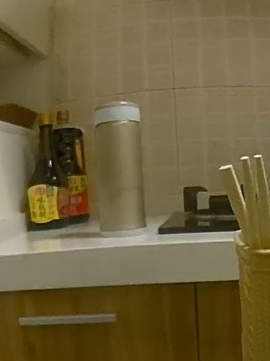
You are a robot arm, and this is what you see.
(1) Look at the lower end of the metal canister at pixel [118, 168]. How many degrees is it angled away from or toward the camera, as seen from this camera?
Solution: 4° toward the camera
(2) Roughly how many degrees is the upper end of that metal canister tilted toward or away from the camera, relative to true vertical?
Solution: 2° away from the camera
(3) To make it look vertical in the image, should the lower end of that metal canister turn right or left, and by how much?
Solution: turn it 1° left
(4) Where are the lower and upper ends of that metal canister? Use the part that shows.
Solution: [120, 234] and [118, 101]
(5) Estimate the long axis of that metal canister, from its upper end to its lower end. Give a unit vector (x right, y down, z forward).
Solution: (0.02, 1.00, -0.03)
